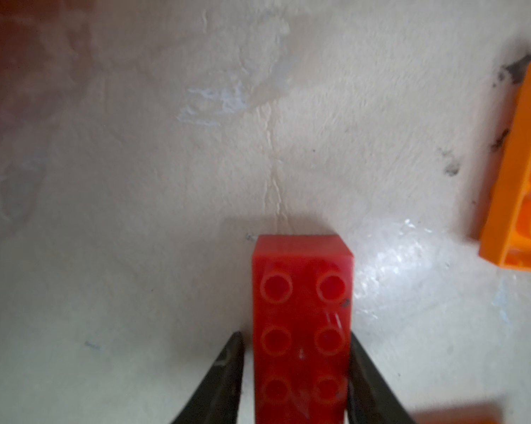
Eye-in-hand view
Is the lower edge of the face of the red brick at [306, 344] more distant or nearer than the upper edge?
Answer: More distant
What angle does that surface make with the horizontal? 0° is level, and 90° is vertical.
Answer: 2°
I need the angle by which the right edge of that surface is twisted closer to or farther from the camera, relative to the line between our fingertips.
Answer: Farther by 1°
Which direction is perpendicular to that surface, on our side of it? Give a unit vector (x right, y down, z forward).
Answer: [-0.10, 0.16, -0.98]
